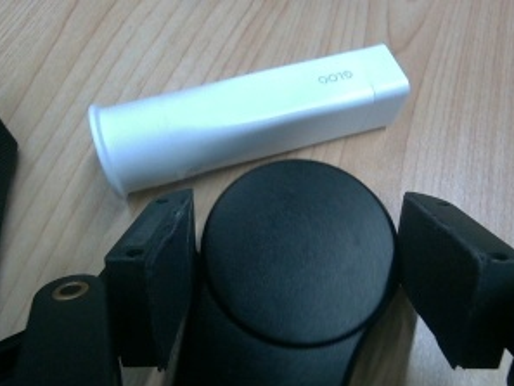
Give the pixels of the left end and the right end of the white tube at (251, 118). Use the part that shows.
(99, 156) and (407, 79)

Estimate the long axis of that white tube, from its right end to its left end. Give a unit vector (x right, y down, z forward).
x=-0.94, y=0.28, z=-0.19

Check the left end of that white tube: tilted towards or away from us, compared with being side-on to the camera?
Towards.

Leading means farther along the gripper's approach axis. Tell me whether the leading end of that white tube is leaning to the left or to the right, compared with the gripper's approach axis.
Right.

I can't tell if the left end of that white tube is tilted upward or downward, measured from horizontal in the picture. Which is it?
Down.

